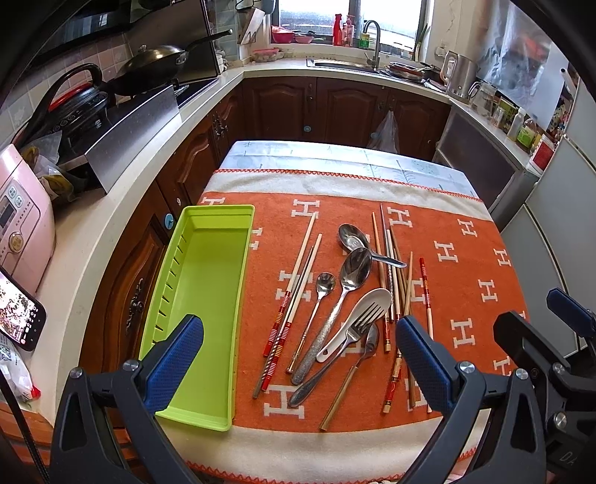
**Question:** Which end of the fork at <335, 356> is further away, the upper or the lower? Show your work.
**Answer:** Ends: upper <377, 303>; lower <288, 405>
Axis, lower to upper (right, down, forward): x=0.68, y=-0.61, z=0.41
Result: The upper end.

